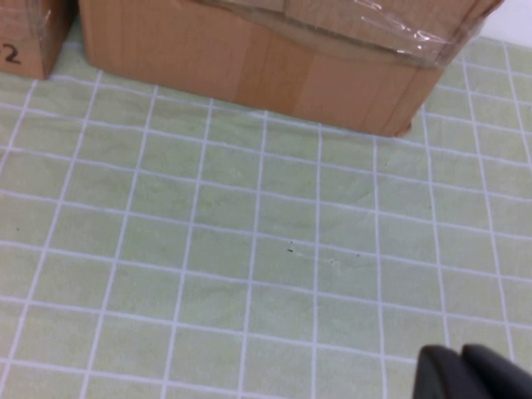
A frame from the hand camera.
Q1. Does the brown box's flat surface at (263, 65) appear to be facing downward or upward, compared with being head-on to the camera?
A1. downward

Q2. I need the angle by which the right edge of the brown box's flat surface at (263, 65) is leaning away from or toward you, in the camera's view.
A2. toward me by 10°

